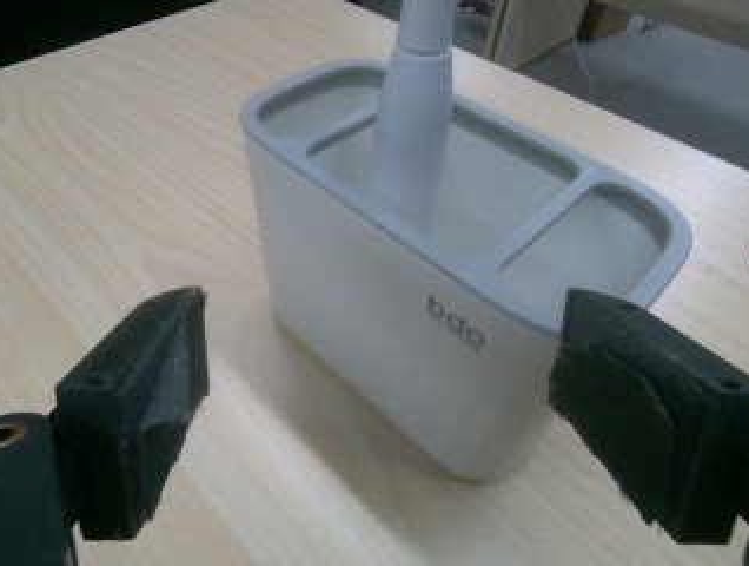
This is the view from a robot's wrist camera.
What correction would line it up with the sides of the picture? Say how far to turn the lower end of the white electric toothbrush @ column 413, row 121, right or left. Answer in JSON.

{"turn": "right", "degrees": 6}

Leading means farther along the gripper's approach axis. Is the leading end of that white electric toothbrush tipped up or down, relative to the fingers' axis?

down

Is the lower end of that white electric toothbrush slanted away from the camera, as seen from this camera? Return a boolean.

true

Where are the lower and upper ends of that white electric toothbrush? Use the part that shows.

column 401, row 228 and column 427, row 0

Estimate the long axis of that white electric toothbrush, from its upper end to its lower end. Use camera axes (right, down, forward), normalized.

(-0.06, 0.73, 0.68)

